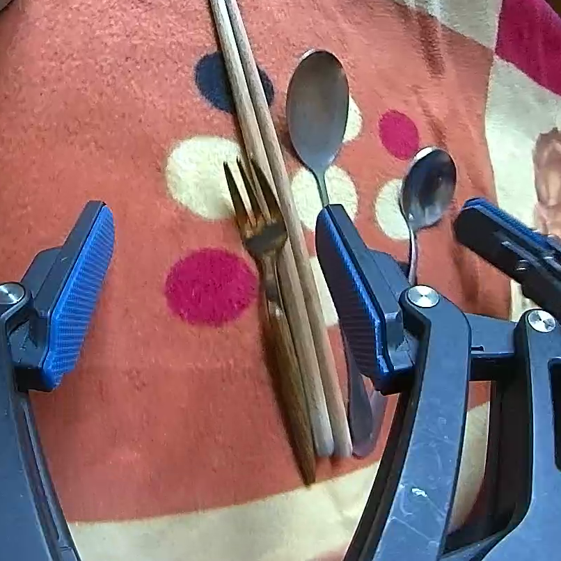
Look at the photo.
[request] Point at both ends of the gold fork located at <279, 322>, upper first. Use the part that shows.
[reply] <246, 157> and <308, 484>
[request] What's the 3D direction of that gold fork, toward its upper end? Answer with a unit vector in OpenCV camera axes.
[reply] [-0.19, -0.97, -0.17]
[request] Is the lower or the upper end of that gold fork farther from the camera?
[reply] Lower
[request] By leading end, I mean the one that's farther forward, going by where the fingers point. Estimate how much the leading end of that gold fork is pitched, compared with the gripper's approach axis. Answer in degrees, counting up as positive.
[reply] 61
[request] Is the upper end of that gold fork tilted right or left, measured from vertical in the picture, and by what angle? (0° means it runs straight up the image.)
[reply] Left by 11°
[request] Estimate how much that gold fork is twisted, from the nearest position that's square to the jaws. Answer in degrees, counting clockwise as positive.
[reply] -13
